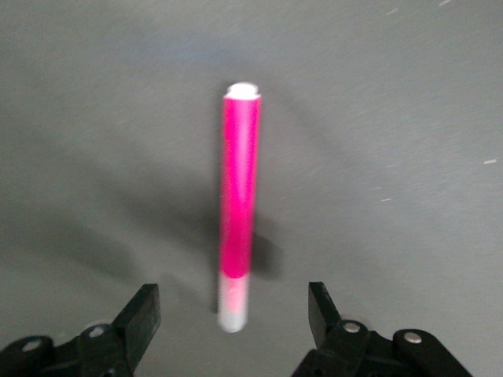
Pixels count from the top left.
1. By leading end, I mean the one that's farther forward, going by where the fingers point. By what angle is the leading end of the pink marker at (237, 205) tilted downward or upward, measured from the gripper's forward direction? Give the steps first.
Ends: lower (230, 331); upper (243, 82)
Axis, upper to lower (right, down, forward): (-0.06, 0.94, 0.34)
Fingers: (0.01, -0.08, 1.00)
Result: 75 deg downward
